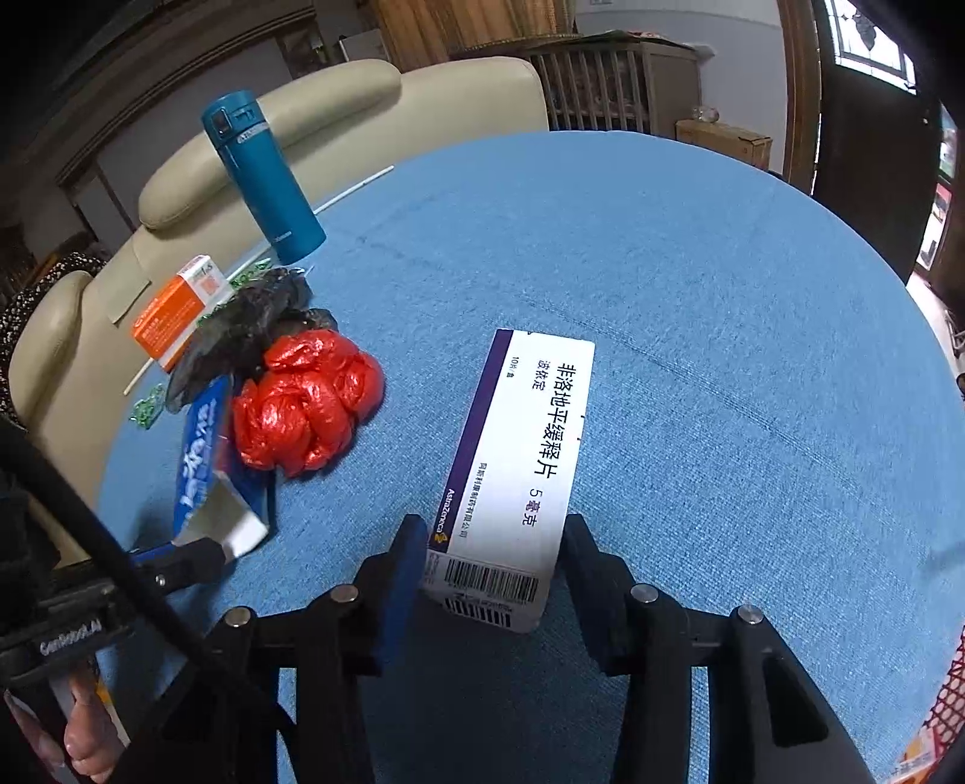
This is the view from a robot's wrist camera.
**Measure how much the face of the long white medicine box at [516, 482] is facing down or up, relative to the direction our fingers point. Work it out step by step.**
Normal (right, down, forward): [-0.17, -0.56, -0.81]
Fingers: [0.01, -0.17, 0.99]
Result: 44 degrees up

